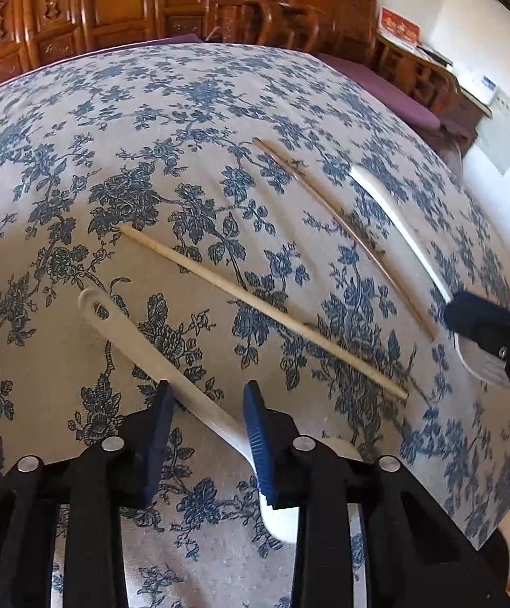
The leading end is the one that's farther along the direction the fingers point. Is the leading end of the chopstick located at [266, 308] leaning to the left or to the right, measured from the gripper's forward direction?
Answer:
to the left
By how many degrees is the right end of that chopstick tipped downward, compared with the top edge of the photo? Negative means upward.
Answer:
30
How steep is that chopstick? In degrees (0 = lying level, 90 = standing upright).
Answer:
0 degrees
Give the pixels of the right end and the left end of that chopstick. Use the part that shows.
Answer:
[407, 396] and [118, 227]
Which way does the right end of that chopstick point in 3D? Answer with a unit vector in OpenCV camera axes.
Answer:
[0.87, 0.50, -0.03]
